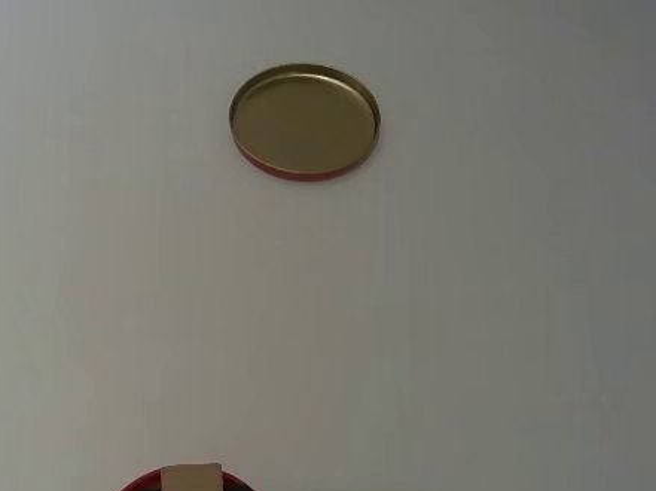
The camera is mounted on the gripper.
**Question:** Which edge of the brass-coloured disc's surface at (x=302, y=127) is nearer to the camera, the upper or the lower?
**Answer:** The lower edge

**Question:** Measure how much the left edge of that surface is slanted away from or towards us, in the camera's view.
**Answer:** 10° towards us

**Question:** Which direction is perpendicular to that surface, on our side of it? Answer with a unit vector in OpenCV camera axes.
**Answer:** [0.18, -0.50, -0.84]

